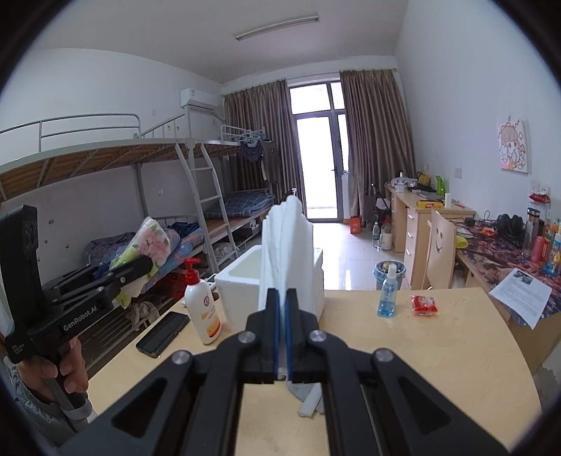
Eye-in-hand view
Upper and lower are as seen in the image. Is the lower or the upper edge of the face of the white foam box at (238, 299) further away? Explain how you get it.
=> Normal (right, down, forward): [-0.35, 0.29, -0.89]
Result: the lower edge
